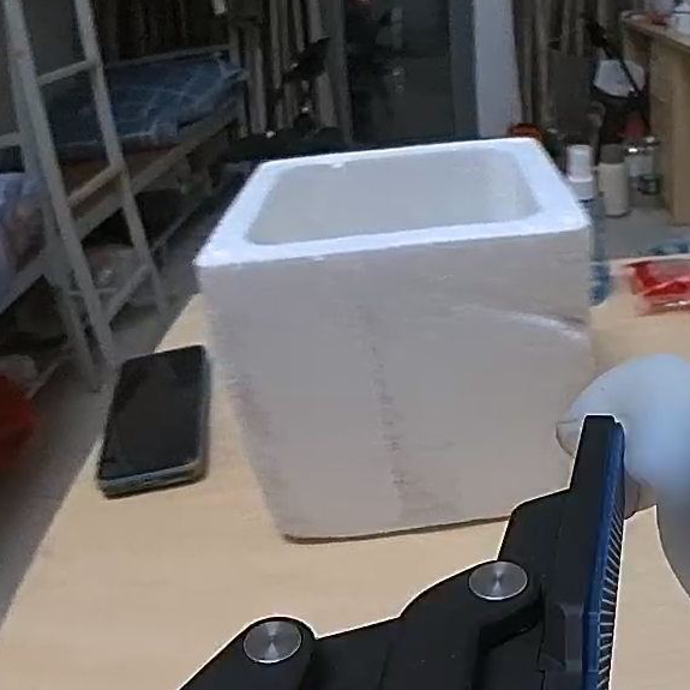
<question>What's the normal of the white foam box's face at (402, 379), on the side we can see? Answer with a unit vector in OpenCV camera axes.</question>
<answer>[-0.06, 0.48, -0.87]</answer>
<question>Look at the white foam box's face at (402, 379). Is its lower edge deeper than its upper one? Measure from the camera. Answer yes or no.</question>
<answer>yes</answer>
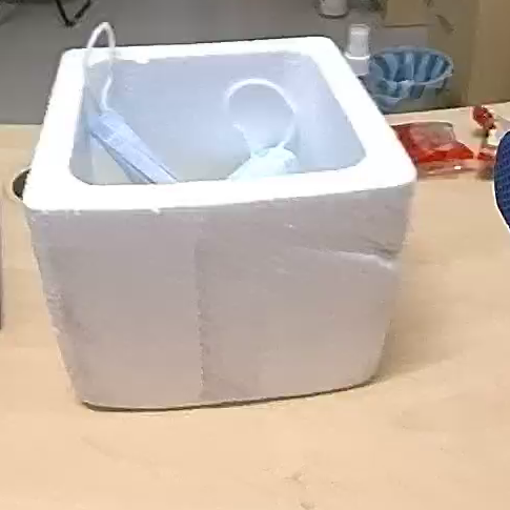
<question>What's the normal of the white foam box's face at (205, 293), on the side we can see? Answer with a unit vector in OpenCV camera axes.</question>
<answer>[0.15, 0.67, -0.73]</answer>
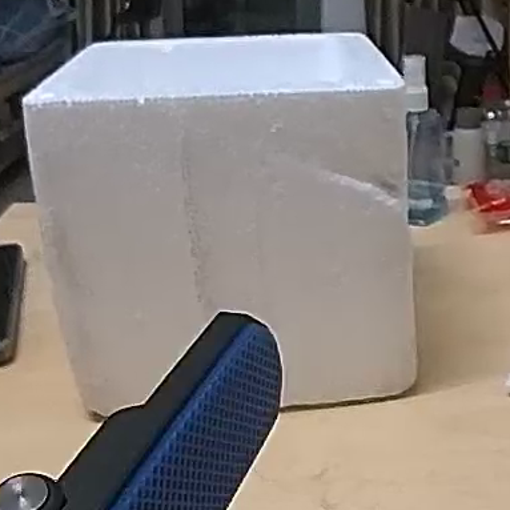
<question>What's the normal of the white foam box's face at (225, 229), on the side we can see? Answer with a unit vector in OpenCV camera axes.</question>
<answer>[0.01, 0.39, -0.92]</answer>
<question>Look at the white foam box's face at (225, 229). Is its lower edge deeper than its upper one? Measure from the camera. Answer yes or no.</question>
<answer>yes</answer>
